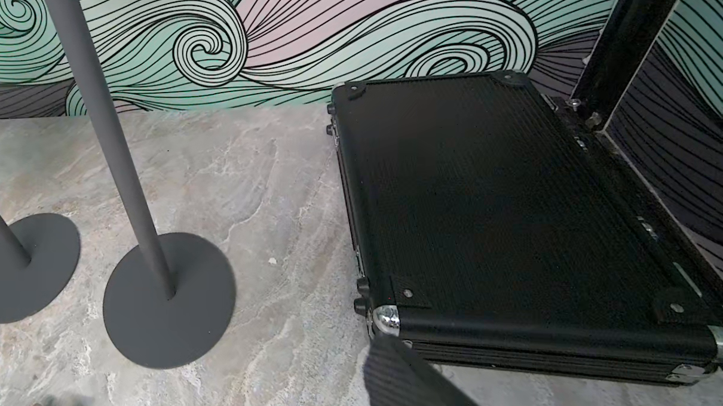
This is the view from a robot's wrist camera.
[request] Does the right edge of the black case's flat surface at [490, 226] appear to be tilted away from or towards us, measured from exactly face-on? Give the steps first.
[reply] Normal (right, down, forward): [0.12, -0.64, -0.76]
Result: away
